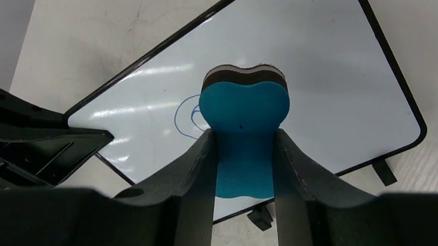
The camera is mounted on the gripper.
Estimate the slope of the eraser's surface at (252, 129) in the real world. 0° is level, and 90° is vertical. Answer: 41 deg
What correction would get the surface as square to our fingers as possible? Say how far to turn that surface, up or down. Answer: Turn it 21 deg down
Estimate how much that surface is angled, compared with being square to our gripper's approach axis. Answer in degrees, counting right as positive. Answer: 2
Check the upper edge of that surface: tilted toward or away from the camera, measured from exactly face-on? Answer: Toward
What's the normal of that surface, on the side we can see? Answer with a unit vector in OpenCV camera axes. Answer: [-0.05, 0.56, -0.83]
